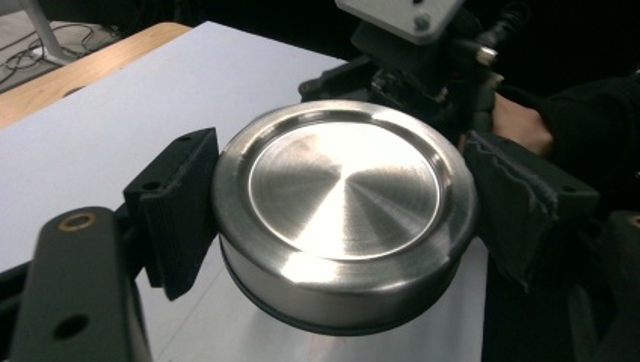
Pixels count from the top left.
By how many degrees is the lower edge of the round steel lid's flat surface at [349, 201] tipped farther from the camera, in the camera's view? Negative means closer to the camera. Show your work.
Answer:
Normal (right, down, forward): x=-0.01, y=-0.66, z=-0.75
Result: -38
